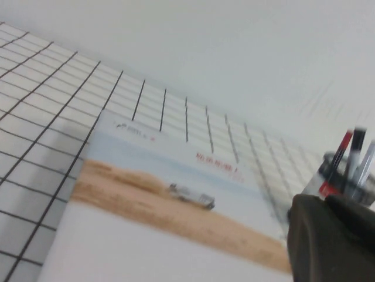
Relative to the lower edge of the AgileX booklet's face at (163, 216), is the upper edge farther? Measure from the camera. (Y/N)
Y
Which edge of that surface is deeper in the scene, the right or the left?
right
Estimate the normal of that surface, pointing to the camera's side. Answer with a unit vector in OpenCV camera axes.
[0.43, -0.81, -0.39]
